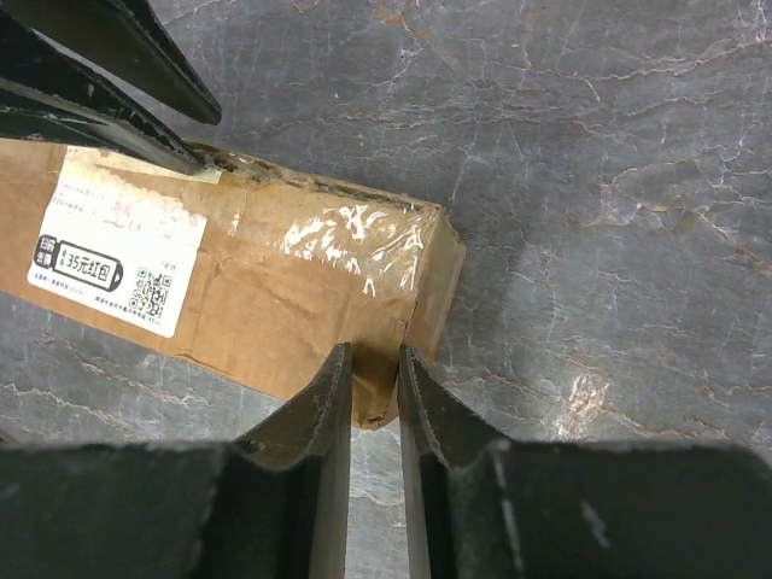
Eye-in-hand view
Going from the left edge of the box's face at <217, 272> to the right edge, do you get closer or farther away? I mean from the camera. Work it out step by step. Normal (right, down, forward): x=-0.25, y=-0.06, z=-0.96
Result: Closer
